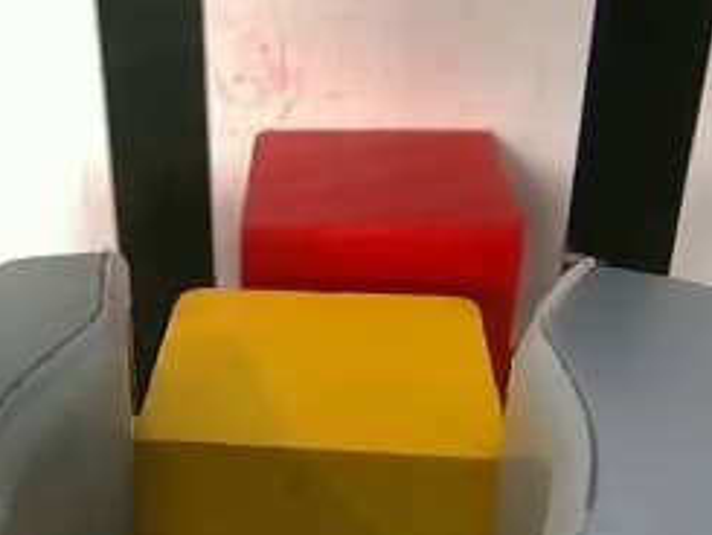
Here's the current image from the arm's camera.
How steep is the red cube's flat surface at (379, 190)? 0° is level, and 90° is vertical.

89°

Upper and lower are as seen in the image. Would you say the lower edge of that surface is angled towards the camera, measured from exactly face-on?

Yes

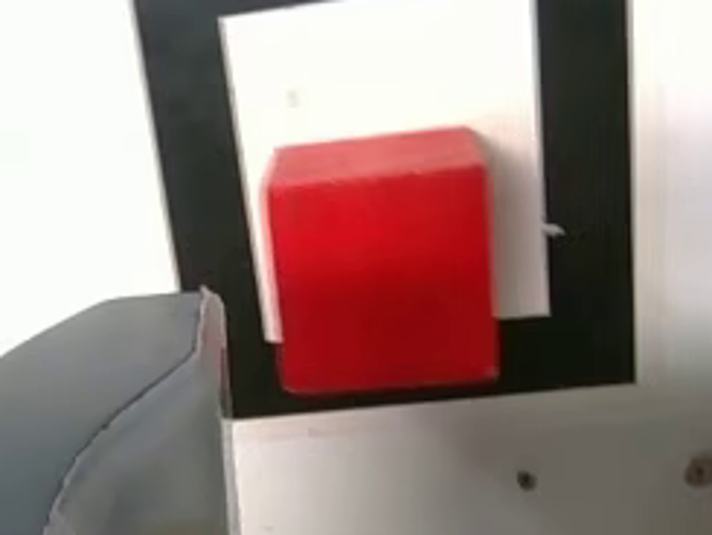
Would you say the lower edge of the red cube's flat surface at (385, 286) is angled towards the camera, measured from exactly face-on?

No

